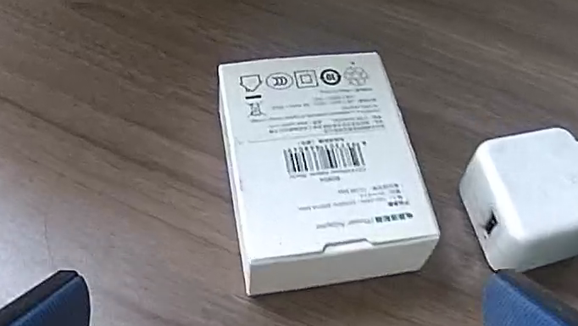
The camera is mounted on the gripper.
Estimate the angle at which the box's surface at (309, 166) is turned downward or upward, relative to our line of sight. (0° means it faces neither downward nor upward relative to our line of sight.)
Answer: 33° up
